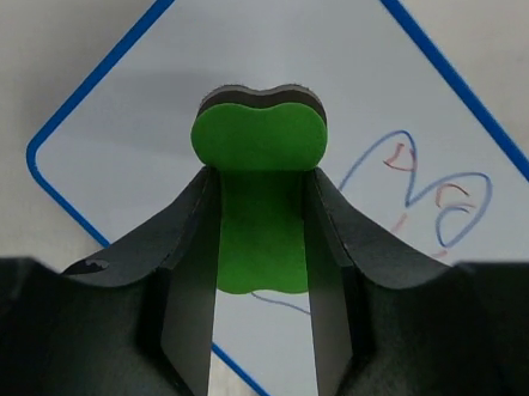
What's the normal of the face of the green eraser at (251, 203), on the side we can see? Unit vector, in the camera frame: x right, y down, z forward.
x=-0.01, y=0.52, z=-0.85
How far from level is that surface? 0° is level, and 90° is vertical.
31 deg
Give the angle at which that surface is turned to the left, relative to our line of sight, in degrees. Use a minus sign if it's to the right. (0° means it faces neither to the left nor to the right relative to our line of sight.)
2
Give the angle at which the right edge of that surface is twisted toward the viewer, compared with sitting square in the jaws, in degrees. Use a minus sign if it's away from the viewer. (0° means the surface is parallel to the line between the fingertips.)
0
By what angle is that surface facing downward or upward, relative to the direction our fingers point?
up by 29 deg
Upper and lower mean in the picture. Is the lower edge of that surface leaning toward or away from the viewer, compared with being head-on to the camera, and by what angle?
away by 32 deg
